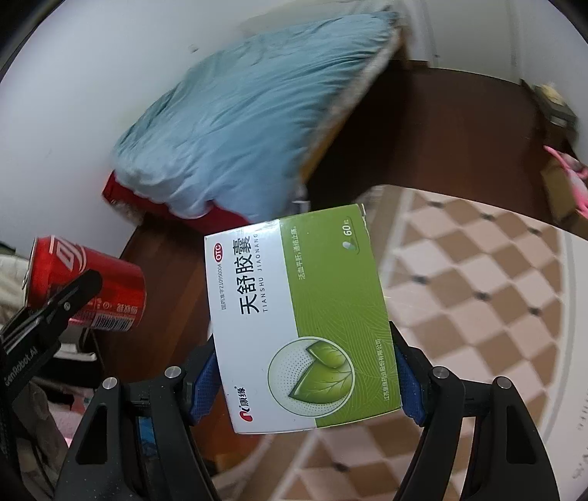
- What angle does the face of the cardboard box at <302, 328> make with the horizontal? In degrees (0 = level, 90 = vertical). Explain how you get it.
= Normal (right, down, forward): (-0.13, -0.29, -0.95)
Up: (-0.38, -0.50, -0.78)
Result: 22 deg.
